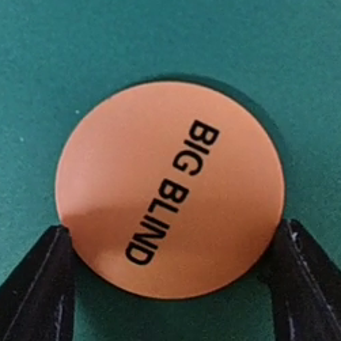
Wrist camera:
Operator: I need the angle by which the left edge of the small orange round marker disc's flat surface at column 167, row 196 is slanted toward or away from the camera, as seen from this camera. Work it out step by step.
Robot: Normal (right, down, forward): [-0.02, 0.16, -0.99]
Result: 1° away from the camera
